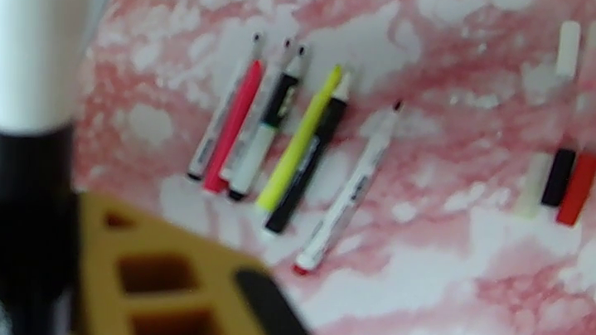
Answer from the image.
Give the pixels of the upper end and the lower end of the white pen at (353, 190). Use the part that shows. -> (398, 100) and (300, 275)
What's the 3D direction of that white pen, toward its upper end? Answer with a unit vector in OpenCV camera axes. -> x=0.46, y=-0.88, z=-0.13
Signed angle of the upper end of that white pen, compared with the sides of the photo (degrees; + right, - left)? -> 29
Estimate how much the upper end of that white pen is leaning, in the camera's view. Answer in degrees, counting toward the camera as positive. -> 7
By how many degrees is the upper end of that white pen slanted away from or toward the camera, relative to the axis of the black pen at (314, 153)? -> 5° toward the camera
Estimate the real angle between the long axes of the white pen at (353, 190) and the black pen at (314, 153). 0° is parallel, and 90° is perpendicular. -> 6°
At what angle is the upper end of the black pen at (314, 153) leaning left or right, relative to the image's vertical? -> 26° right
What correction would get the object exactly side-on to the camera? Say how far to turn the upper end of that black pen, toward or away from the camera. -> 0°
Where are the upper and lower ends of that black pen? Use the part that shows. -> (351, 72) and (272, 232)
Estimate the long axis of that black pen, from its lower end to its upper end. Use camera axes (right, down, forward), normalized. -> x=0.44, y=-0.90, z=-0.03
